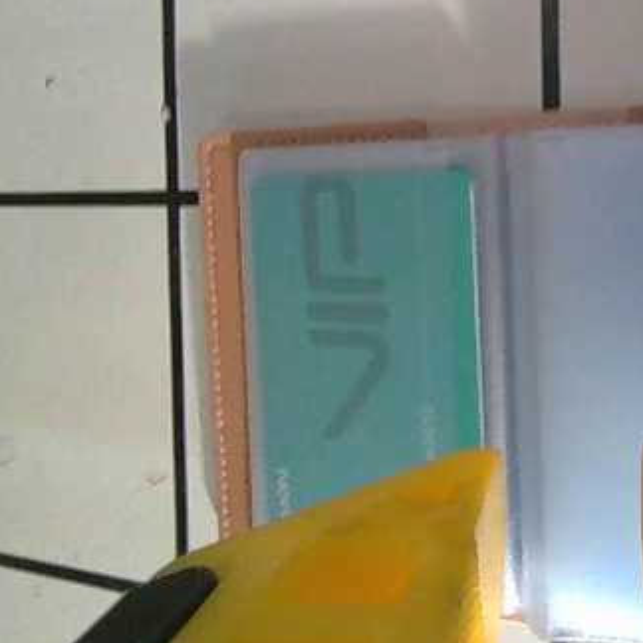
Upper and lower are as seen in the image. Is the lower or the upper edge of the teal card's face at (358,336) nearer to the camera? upper
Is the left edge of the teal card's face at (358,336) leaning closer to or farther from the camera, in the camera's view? farther
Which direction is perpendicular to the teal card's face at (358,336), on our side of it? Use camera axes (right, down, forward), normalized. x=-0.60, y=0.14, z=-0.79
